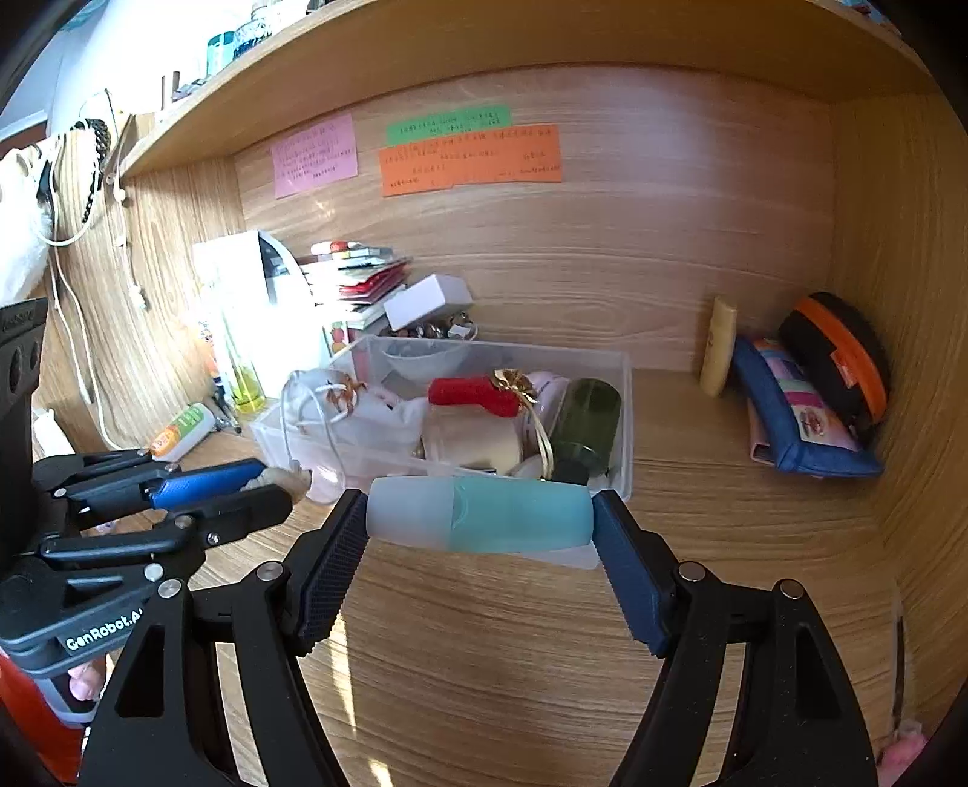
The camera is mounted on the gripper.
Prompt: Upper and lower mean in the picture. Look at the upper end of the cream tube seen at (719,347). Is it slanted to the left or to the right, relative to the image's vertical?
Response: To the right

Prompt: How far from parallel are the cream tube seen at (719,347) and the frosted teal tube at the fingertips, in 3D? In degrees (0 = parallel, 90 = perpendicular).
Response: 83°

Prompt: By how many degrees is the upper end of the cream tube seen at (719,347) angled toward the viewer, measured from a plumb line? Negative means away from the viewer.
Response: 1

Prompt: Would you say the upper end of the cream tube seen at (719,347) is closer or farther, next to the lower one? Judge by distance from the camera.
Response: Closer

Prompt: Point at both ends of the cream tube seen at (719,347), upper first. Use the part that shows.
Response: (727,298) and (708,396)

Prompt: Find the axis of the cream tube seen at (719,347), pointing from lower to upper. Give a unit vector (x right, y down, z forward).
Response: x=-0.11, y=-0.84, z=-0.53

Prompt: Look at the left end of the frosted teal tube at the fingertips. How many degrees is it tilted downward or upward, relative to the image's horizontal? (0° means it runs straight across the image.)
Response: 2° upward

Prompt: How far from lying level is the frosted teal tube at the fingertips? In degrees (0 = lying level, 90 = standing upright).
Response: 6°

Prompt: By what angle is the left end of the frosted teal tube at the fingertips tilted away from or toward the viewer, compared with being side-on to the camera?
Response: 0°

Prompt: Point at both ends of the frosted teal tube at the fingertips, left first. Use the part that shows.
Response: (366,508) and (597,517)

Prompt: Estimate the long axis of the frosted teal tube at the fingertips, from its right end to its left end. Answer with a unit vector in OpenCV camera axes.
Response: x=-1.00, y=-0.03, z=0.01

